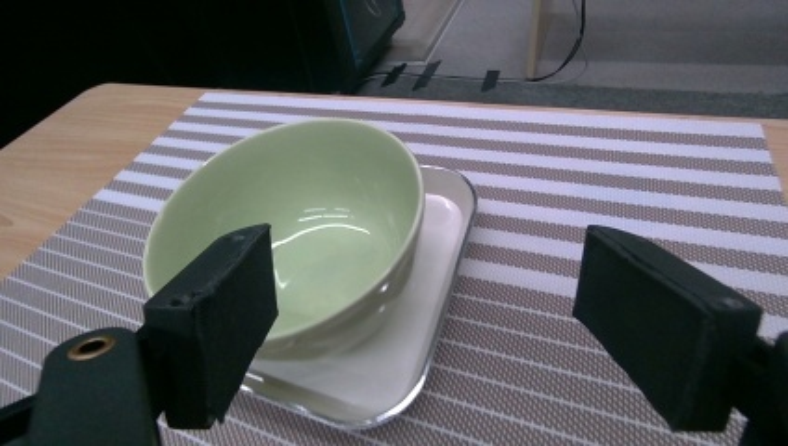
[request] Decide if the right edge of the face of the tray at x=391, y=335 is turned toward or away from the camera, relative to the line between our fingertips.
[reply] Toward.
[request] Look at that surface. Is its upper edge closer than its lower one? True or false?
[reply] False.
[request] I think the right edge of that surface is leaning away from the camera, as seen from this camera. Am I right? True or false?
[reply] False.
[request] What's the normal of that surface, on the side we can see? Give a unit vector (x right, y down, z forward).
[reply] [-0.16, -0.64, -0.75]
